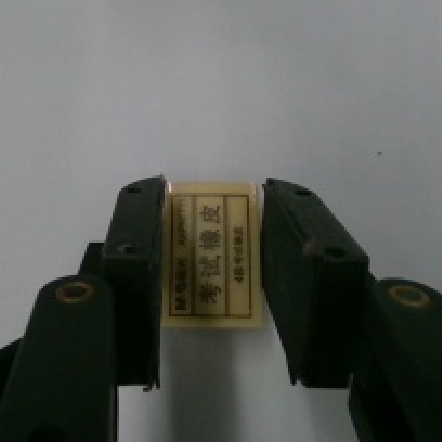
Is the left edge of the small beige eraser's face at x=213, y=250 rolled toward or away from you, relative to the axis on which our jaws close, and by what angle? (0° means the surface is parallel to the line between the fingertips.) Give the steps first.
Normal (right, down, forward): (0.00, -0.06, -1.00)
Line between the fingertips: (0.99, 0.00, 0.12)
Result: 7 degrees away from me.

